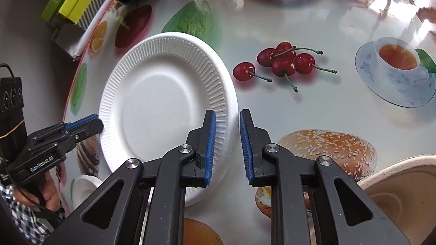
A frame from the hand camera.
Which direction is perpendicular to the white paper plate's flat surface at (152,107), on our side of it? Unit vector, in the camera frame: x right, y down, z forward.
x=-0.34, y=-0.06, z=-0.94
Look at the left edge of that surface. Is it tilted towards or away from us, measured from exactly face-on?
Away.
